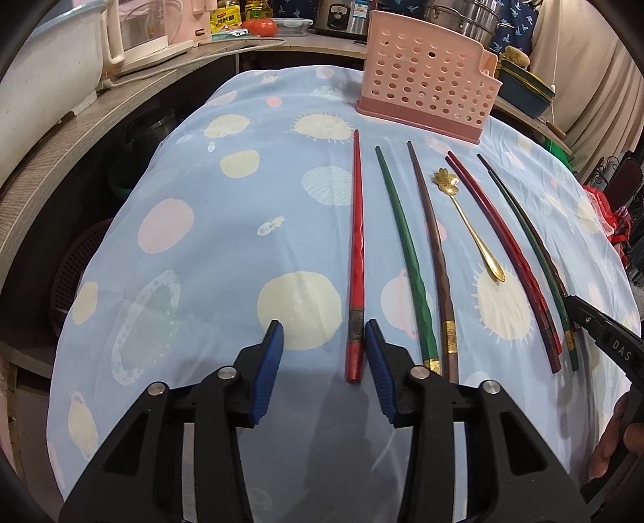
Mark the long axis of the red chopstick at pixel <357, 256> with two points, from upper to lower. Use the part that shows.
<356, 129> and <352, 383>
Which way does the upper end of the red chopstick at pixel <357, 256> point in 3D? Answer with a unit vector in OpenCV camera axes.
[0.09, -0.84, 0.54]
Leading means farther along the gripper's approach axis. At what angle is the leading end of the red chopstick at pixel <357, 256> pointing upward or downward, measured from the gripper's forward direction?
Upward by 42 degrees.
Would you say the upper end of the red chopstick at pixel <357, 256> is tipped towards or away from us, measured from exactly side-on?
Away from us.
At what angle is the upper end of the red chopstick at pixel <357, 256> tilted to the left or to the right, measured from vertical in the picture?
To the right by 1 degree.
